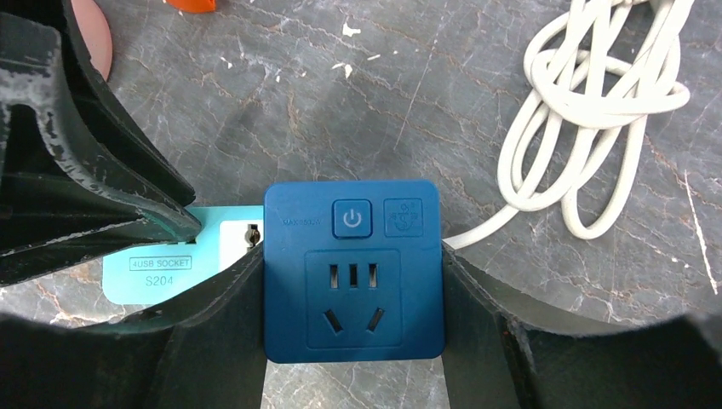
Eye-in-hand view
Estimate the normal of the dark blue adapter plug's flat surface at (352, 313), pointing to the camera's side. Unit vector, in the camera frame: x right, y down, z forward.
x=0.00, y=-0.10, z=-0.99

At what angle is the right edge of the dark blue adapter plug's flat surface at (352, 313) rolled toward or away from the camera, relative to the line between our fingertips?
0 degrees

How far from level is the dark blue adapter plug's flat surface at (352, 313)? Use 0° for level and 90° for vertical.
2 degrees

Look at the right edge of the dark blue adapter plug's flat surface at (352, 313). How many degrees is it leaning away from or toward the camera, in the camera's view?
2 degrees toward the camera

